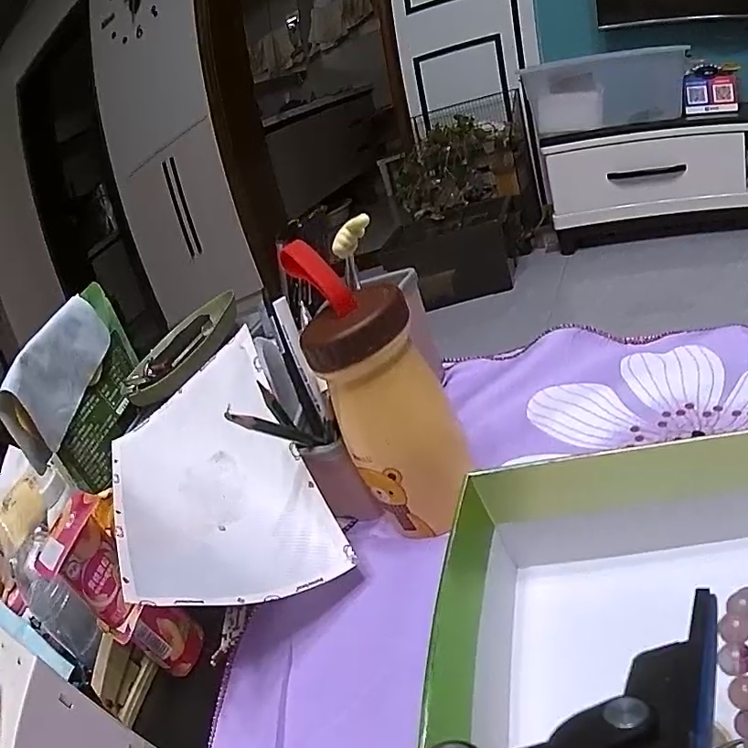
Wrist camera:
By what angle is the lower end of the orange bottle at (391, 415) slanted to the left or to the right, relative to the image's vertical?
24 degrees right
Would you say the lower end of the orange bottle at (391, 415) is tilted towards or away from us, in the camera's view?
Away
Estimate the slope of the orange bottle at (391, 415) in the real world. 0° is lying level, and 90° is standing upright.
85 degrees
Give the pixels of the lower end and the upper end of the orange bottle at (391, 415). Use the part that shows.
(449, 530) and (343, 296)
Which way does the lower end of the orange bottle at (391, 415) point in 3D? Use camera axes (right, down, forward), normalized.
x=0.40, y=0.85, z=0.35
